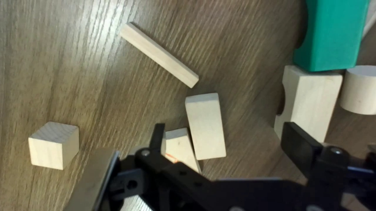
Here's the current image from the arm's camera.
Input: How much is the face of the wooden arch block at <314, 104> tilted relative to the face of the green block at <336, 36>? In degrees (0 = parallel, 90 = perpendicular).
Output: 3°
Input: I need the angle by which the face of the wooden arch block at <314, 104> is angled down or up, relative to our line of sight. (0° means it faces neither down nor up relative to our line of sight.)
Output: 27° down
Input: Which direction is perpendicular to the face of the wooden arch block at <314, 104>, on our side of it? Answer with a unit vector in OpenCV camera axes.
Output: (-0.08, 0.42, -0.90)
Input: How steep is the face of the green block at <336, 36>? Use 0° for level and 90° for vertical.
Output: 2°
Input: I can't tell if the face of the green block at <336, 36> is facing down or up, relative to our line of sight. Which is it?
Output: down
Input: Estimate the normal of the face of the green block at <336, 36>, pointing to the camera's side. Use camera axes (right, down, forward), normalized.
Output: (-0.07, 0.38, -0.92)
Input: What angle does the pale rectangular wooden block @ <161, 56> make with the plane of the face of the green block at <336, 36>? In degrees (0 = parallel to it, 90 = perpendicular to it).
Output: 2°
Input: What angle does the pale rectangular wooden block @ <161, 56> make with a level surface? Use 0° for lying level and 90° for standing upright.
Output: 0°
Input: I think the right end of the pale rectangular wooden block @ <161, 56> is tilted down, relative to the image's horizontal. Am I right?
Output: yes
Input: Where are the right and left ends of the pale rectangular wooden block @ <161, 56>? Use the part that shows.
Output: <196, 82> and <122, 27>
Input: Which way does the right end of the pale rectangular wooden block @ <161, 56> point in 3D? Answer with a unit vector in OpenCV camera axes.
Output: (0.79, 0.57, 0.22)
